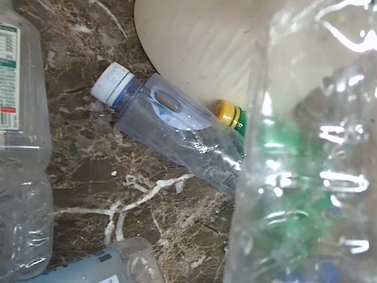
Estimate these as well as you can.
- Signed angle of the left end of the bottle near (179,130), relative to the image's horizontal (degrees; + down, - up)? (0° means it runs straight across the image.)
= -33
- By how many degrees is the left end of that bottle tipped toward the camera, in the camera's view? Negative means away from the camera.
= 4
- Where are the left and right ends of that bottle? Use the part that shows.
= (98,78) and (246,174)
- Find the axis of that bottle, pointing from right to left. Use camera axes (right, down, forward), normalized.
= (-0.83, -0.54, -0.11)
